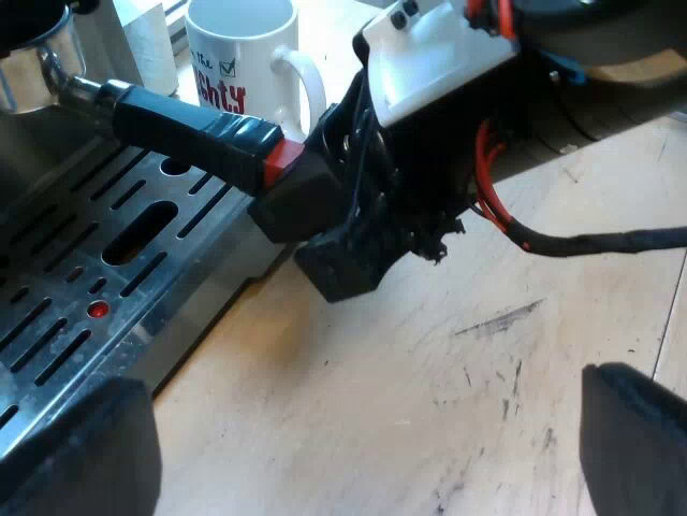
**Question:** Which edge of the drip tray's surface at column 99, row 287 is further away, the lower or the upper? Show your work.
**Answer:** Normal (right, down, forward): x=0.03, y=-0.66, z=-0.75
Result: upper

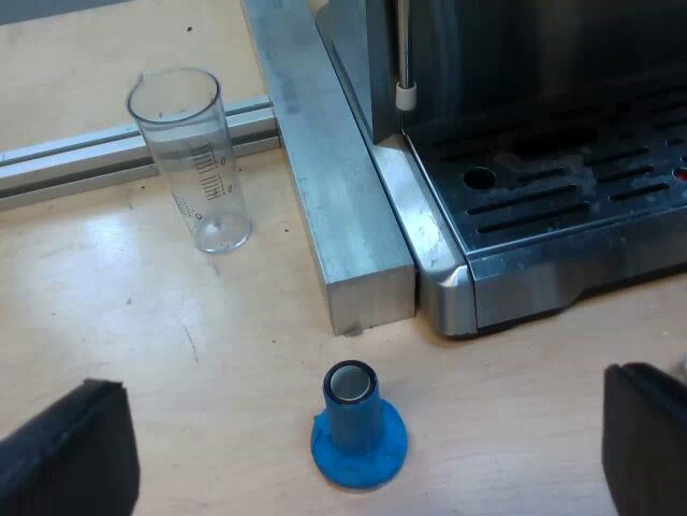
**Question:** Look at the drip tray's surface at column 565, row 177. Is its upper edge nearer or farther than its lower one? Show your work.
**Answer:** Normal (right, down, forward): x=-0.07, y=-0.64, z=-0.76
Result: farther

